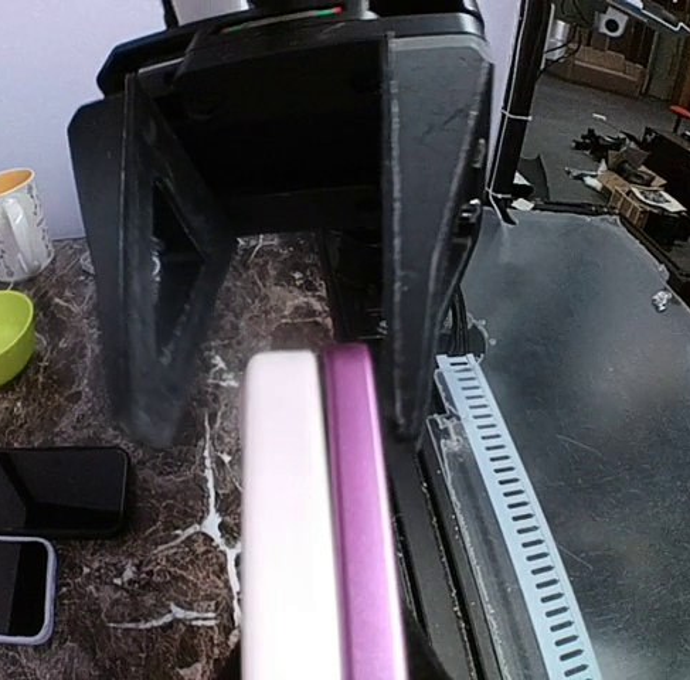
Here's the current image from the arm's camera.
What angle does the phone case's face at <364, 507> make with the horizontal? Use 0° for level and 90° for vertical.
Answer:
7°
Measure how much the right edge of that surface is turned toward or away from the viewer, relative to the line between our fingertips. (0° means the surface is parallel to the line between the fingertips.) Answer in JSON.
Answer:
{"direction": "away", "degrees": 1}
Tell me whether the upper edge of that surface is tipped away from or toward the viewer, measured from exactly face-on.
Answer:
away
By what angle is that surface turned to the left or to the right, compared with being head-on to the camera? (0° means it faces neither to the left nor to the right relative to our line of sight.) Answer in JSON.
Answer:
{"direction": "right", "degrees": 4}
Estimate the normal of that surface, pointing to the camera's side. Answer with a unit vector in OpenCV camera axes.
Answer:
x=0.03, y=-0.67, z=-0.74
